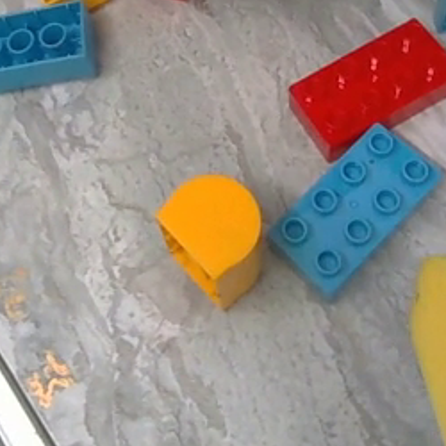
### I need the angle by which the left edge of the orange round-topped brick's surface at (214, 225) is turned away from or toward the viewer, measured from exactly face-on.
Away by 5 deg

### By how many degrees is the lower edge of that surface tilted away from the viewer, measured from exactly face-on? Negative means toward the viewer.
-16

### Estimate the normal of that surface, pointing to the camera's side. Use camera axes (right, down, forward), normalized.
[-0.08, -0.28, -0.96]

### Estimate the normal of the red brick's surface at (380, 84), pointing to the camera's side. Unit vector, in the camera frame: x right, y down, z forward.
[-0.11, -0.24, -0.97]

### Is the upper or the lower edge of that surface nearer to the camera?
Lower

